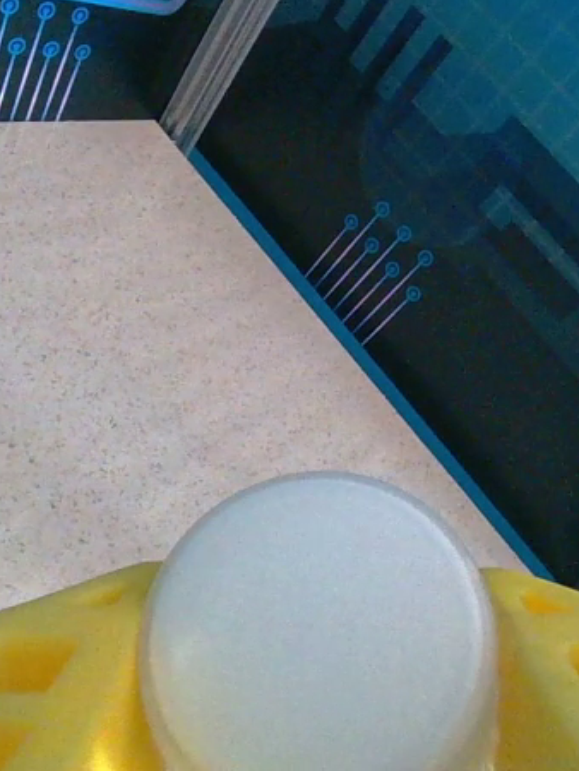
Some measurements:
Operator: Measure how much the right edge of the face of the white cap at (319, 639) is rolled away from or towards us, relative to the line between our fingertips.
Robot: 2 deg away.
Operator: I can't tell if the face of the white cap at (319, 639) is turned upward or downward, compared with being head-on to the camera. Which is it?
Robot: Up.
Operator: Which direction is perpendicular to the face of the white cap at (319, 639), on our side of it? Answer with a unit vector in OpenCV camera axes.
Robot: (-0.01, -0.64, -0.77)
